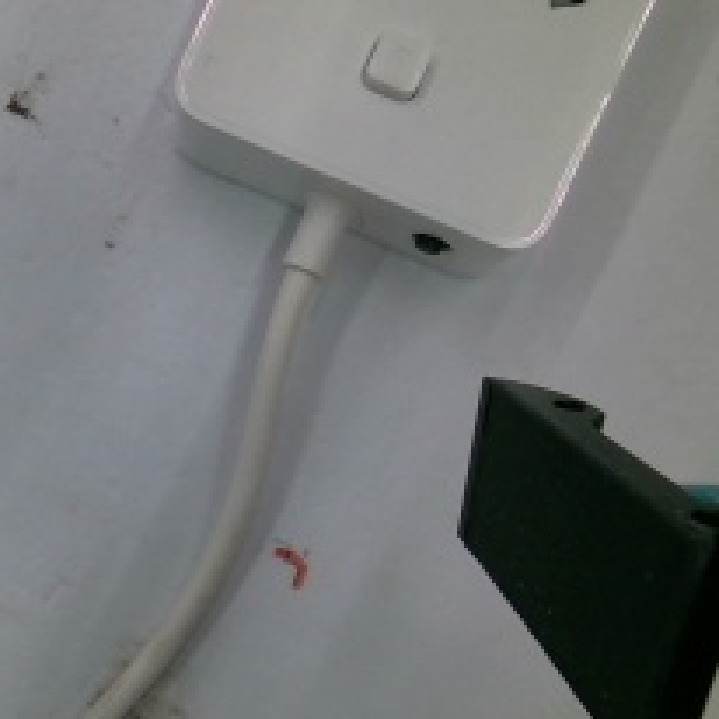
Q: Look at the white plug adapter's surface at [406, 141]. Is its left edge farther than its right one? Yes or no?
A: no
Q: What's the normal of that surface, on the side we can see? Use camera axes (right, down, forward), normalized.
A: x=0.21, y=-0.07, z=-0.98
